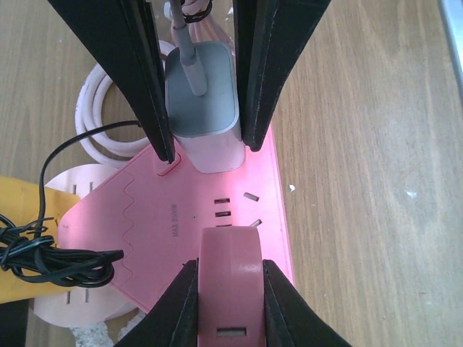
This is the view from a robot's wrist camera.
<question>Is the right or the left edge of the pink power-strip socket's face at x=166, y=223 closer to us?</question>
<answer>right</answer>
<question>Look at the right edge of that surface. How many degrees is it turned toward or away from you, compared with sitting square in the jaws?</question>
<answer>toward by 8°</answer>
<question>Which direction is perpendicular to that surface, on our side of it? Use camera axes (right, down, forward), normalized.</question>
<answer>x=-0.14, y=-0.27, z=-0.95</answer>
